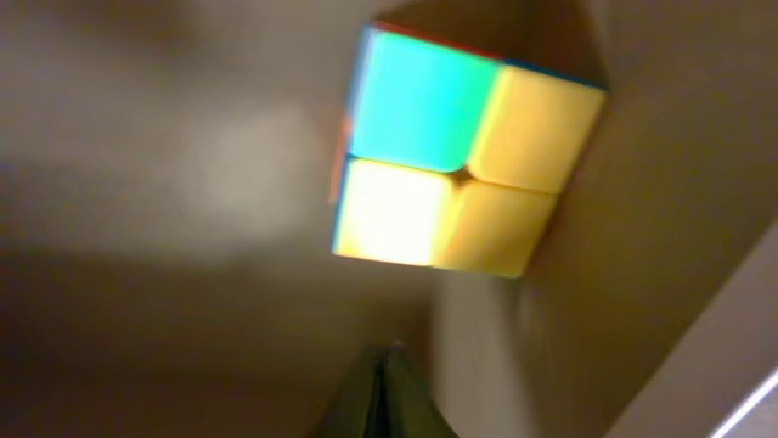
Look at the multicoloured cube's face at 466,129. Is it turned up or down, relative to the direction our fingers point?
Down.
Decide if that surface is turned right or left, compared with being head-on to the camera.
Right.
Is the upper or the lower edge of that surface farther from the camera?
Lower.
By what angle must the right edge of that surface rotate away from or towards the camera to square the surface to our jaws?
Turn it towards the camera by 10°.
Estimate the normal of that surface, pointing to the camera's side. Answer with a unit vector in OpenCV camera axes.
x=0.17, y=0.55, z=-0.82
